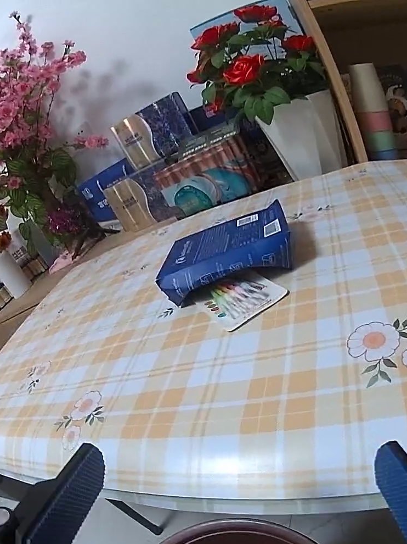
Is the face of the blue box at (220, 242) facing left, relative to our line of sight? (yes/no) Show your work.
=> Normal (right, down, forward): (-0.41, -0.84, -0.36)
Result: Yes.
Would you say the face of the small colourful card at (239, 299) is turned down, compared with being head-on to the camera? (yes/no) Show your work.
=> Normal (right, down, forward): (-0.44, -0.80, -0.40)
Result: No.
